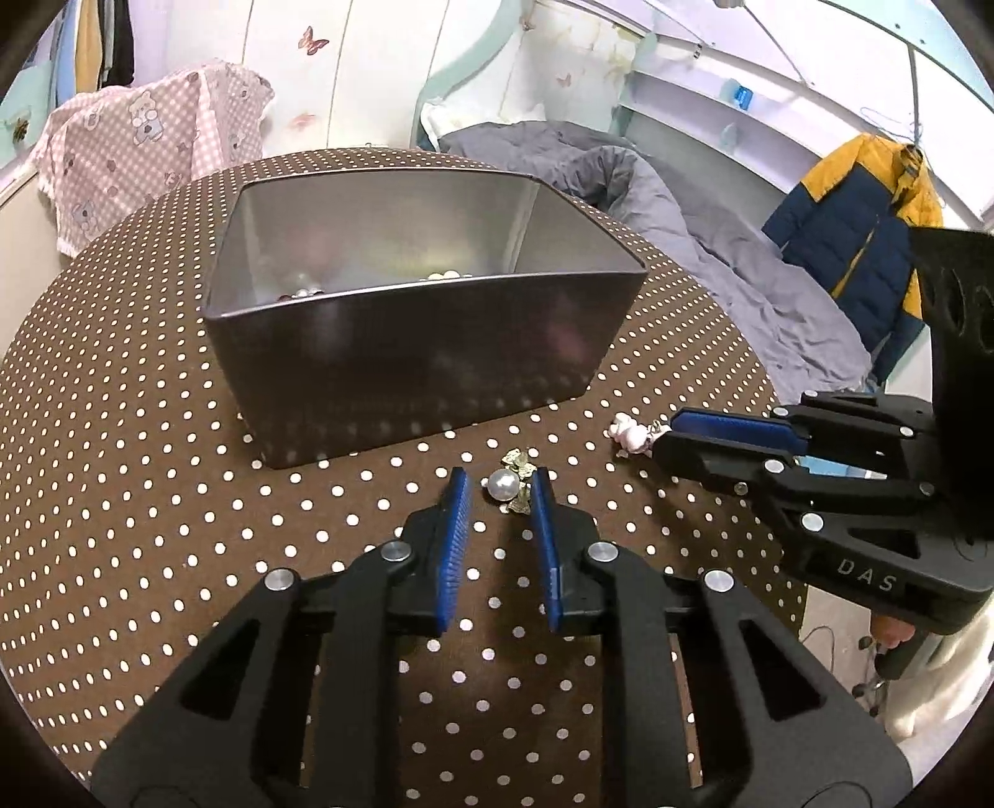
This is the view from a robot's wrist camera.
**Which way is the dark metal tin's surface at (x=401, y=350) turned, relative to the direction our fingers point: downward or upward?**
Downward.

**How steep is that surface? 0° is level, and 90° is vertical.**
90 deg.

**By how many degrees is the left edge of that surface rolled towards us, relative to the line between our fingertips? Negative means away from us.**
25

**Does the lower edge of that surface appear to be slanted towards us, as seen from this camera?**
No.

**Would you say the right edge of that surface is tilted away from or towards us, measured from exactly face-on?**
Away from us.

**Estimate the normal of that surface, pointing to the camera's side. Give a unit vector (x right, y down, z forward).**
(0.42, 0.76, -0.50)

